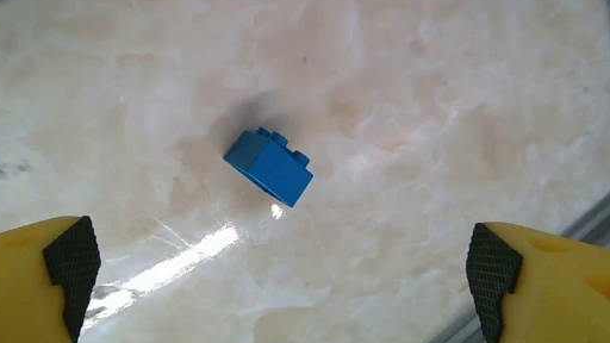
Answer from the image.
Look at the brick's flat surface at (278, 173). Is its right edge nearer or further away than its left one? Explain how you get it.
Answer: Normal (right, down, forward): (0.47, 0.15, -0.87)
Result: Further away
